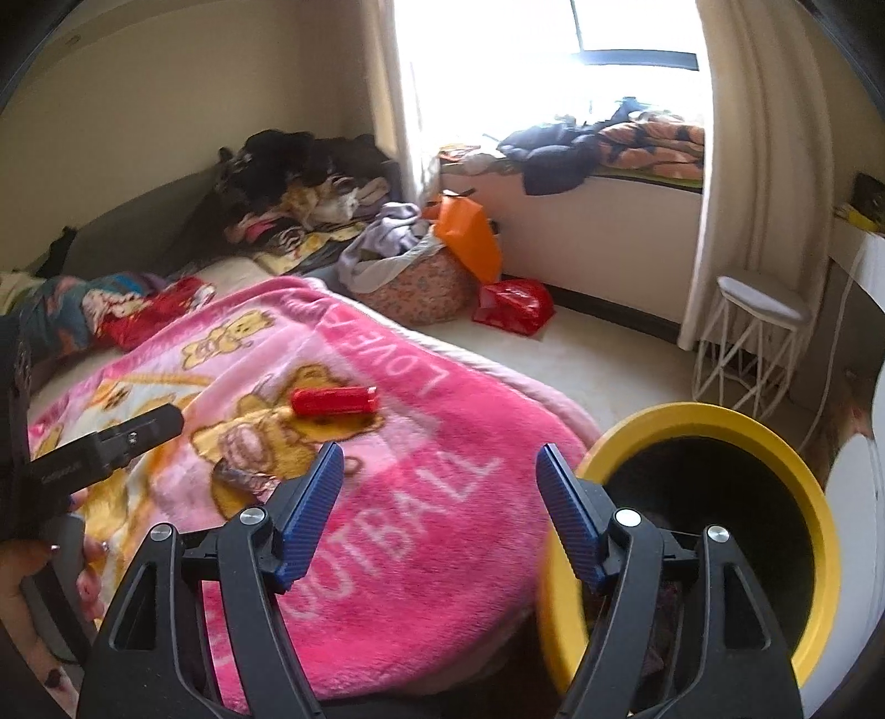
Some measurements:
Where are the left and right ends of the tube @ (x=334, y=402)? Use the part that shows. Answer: (x=290, y=402) and (x=379, y=401)
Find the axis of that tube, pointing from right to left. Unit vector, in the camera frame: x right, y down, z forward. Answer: (-1.00, 0.03, 0.02)
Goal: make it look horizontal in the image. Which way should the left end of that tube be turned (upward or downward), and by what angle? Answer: 0°
